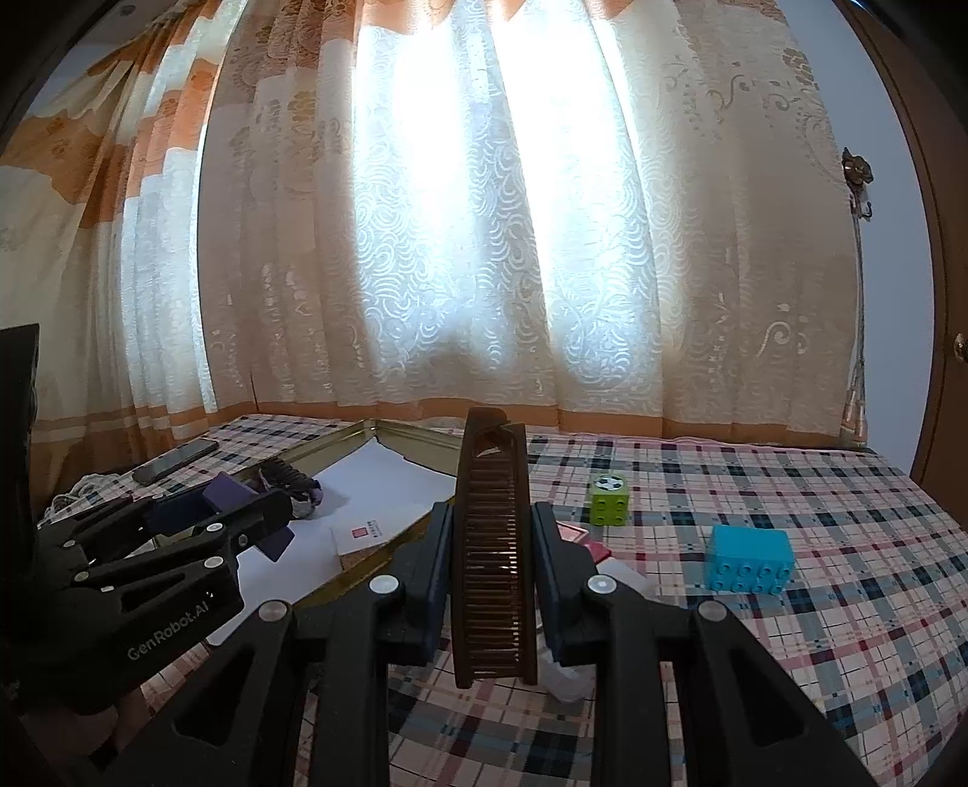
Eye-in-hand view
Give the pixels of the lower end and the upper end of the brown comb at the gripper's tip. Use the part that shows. <494, 688> and <494, 406>
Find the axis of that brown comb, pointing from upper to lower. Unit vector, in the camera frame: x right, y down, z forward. [-0.01, 0.73, -0.68]
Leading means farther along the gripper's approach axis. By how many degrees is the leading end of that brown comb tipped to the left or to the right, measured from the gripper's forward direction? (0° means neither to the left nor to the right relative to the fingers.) 0 deg
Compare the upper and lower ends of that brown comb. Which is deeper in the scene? upper
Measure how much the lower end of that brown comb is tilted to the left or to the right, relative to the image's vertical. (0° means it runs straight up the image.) 0 deg
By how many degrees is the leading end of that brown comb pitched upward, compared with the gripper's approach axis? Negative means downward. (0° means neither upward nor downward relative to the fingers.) 36
